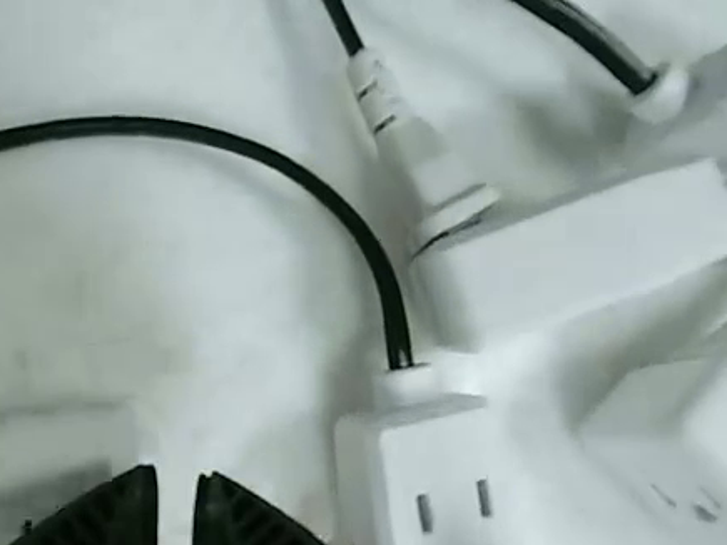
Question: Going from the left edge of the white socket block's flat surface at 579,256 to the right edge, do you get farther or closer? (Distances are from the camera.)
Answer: farther

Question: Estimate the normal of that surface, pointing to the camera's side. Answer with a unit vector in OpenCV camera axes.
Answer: x=0.17, y=-0.13, z=-0.98

